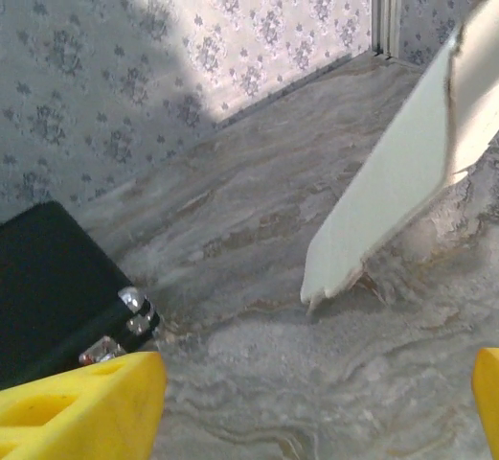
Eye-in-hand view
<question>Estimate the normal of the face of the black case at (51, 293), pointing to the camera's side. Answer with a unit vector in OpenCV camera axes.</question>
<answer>x=-0.21, y=-0.67, z=-0.71</answer>
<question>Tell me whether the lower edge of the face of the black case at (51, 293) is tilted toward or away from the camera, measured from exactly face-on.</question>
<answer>toward the camera</answer>
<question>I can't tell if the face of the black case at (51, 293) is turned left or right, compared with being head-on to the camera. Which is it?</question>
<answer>left</answer>
